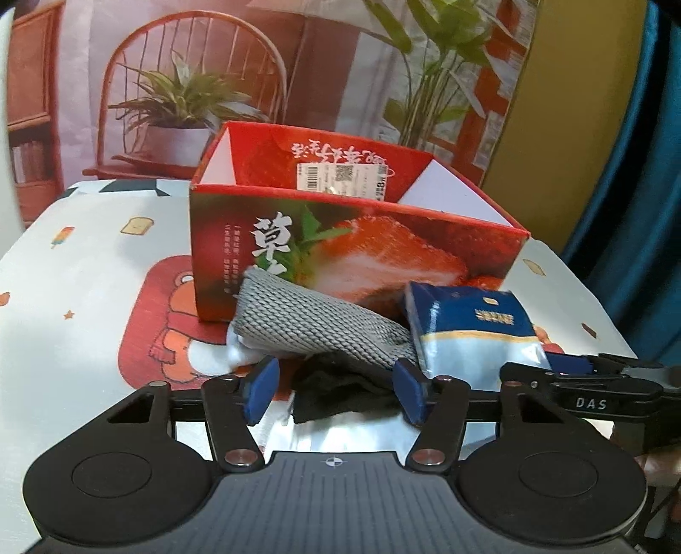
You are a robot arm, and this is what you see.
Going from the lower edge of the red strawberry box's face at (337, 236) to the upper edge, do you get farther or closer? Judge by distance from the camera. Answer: Closer
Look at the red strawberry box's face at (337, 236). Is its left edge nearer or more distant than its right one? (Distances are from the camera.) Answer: Nearer
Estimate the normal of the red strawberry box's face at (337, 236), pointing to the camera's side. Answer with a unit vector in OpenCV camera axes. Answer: [0.19, 0.62, -0.76]
